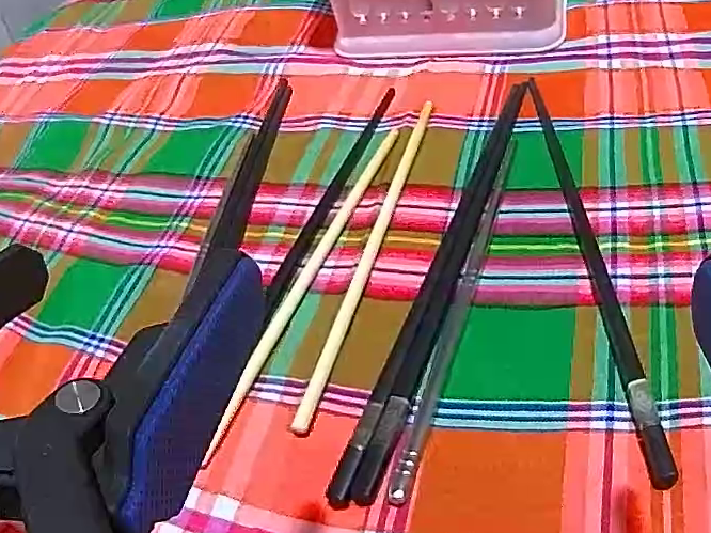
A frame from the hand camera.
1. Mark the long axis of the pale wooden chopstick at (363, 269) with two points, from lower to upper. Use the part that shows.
(298, 434) and (431, 102)
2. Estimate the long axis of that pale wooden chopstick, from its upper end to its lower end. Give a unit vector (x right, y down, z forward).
[-0.31, 0.76, -0.58]
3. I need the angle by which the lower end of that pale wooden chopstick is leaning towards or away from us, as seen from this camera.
Towards by 38 deg.
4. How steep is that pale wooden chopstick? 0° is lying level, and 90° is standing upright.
1 deg.
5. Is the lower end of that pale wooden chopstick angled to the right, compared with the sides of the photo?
No.
